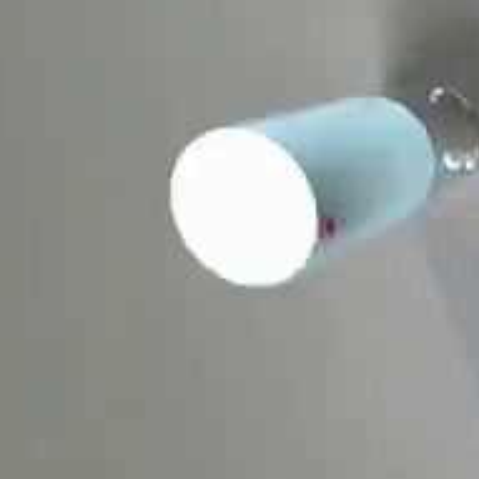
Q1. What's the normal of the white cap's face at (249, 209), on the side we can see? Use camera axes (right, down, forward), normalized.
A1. x=-0.55, y=0.23, z=-0.81

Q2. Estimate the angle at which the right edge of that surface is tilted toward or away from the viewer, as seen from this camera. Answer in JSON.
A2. {"direction": "toward", "degrees": 33}

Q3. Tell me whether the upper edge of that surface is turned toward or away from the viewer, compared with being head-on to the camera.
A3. Toward

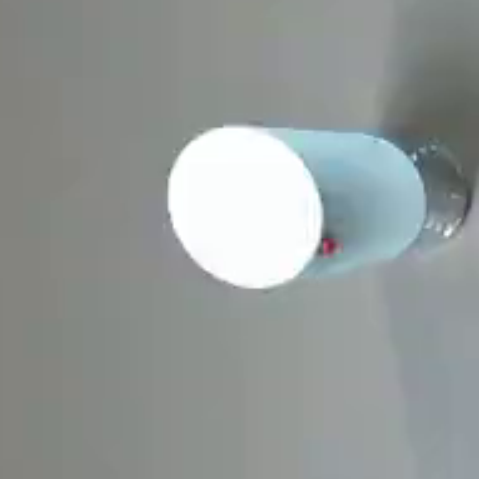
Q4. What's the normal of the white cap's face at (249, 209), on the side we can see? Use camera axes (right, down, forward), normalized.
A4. x=-0.47, y=0.10, z=-0.88

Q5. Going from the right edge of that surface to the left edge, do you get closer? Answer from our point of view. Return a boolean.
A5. False

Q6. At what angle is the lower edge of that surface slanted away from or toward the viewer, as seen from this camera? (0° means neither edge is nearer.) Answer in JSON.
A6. {"direction": "away", "degrees": 5}

